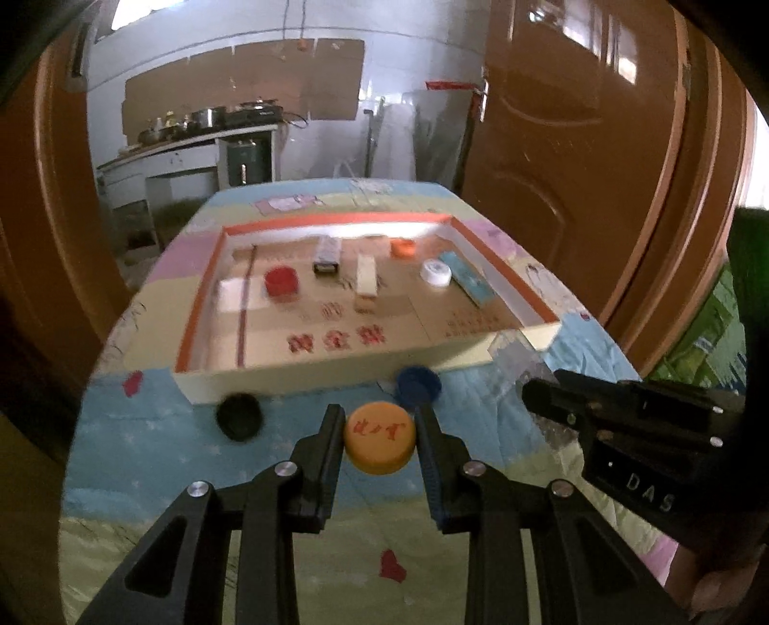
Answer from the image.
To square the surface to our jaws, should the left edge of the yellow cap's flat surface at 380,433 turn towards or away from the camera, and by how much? 0 deg
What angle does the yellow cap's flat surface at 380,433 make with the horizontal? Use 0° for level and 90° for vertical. 5 deg
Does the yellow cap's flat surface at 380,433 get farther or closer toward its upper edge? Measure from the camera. farther
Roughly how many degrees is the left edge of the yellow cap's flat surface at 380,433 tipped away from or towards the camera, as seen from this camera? towards by 1 deg
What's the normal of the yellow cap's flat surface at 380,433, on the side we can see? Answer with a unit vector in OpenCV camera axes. x=0.02, y=-0.76, z=-0.65
